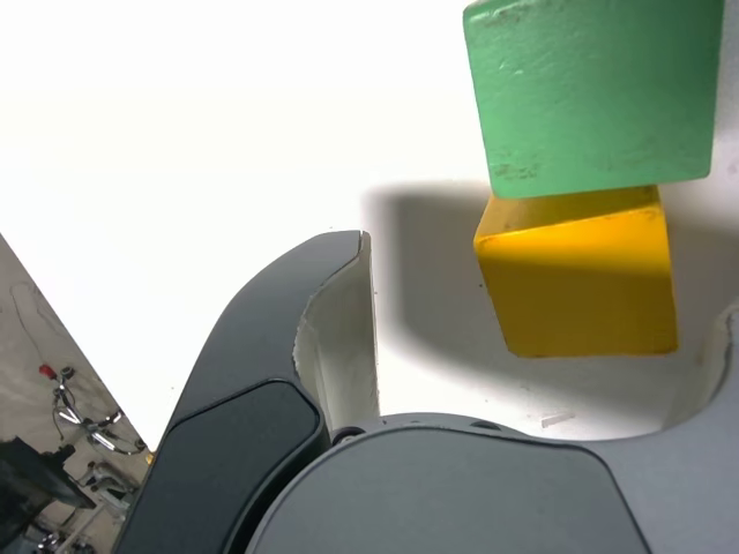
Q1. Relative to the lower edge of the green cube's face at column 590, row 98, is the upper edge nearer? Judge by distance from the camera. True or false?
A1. true

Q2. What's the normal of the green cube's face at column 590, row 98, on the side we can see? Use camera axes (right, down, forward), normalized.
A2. [-0.37, 0.56, -0.74]

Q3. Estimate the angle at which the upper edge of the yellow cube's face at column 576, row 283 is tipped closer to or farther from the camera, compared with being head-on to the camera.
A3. closer to the camera by 35 degrees

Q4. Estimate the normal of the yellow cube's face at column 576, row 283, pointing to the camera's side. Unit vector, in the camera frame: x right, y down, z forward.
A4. [-0.37, 0.56, -0.74]

